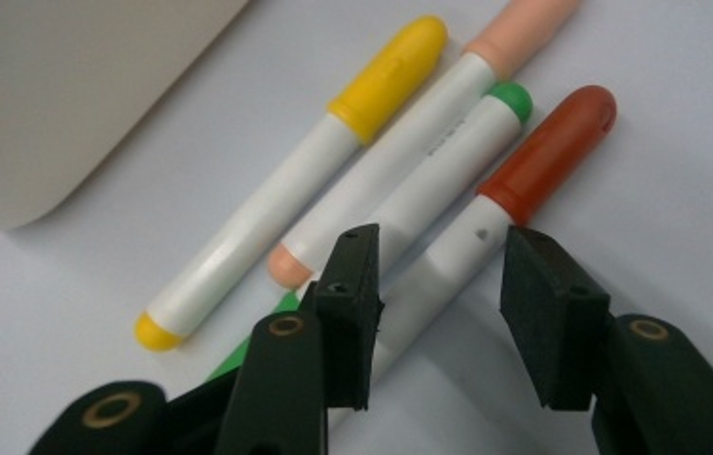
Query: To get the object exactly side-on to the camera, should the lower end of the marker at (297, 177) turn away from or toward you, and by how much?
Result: Turn it toward me by 1 degree.
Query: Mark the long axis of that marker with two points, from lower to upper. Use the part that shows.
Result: (146, 347) and (439, 20)
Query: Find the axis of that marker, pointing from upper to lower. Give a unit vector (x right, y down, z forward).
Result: (-0.66, 0.75, 0.01)
